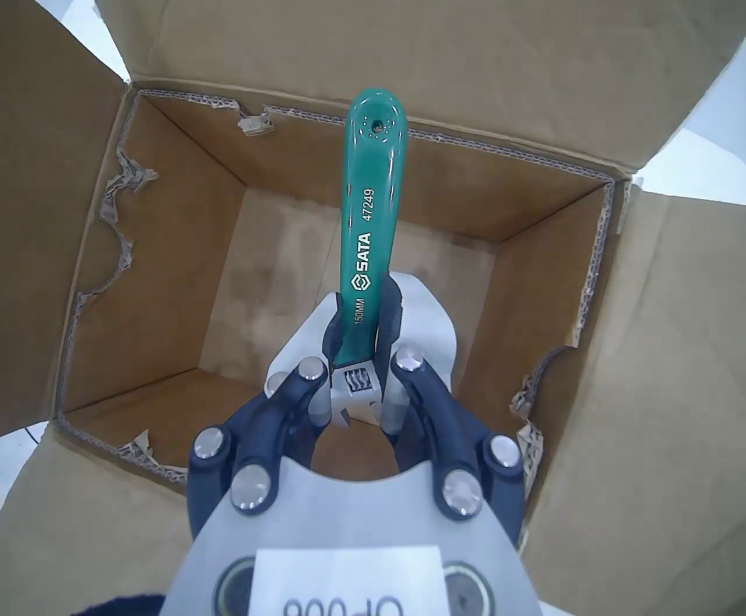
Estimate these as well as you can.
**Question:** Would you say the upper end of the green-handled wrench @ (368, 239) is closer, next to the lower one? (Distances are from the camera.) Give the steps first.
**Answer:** Ends: upper (383, 89); lower (354, 368)
Axis, lower to upper (right, down, forward): [0.11, -0.91, -0.39]
Result: yes

